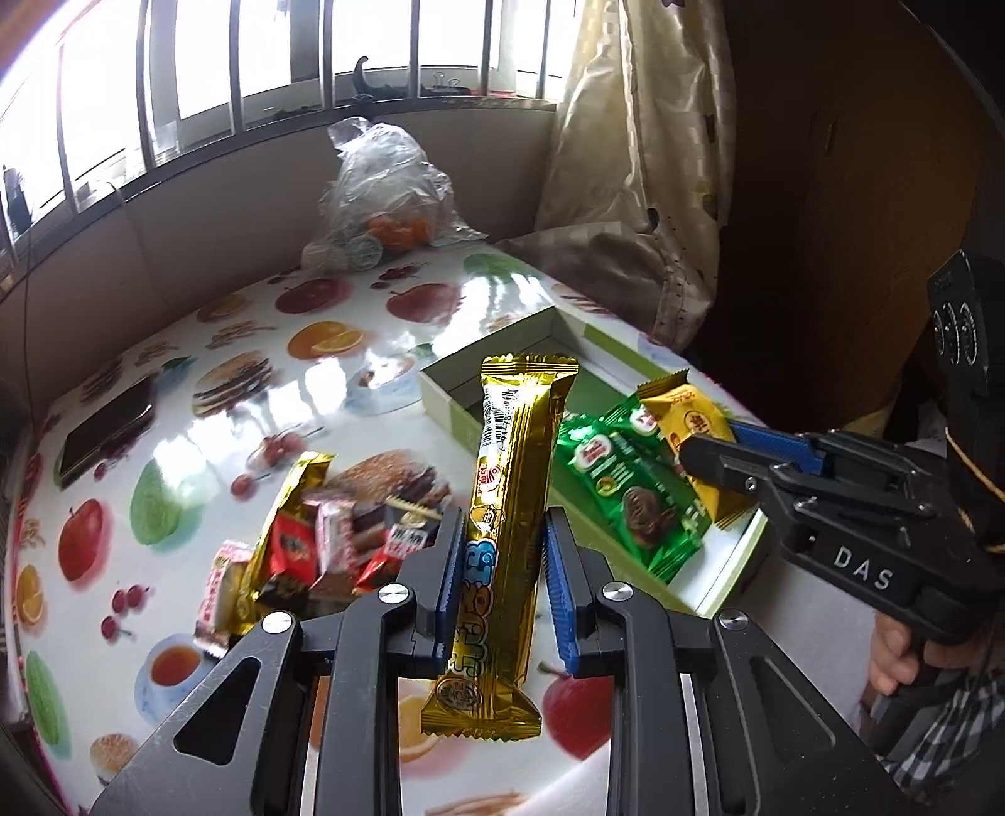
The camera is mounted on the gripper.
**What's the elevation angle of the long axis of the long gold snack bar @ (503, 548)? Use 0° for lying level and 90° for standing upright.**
14°

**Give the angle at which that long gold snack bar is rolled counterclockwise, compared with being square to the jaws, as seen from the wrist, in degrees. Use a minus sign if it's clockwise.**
-9

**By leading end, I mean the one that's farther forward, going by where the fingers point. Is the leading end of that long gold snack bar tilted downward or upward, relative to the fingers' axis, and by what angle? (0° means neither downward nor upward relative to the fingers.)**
up by 47°

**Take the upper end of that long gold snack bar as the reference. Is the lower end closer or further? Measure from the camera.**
closer

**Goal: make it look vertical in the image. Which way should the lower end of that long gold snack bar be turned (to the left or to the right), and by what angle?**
turn it right by 7°

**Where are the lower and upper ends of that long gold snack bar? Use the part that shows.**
(479, 741) and (524, 352)

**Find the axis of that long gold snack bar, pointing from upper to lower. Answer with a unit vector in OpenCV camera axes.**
[-0.11, 0.86, -0.49]

